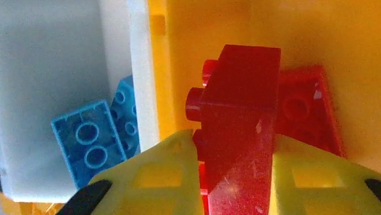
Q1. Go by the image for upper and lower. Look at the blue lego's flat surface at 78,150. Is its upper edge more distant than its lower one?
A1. No

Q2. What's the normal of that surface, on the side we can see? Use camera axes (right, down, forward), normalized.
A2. (0.40, 0.13, -0.91)

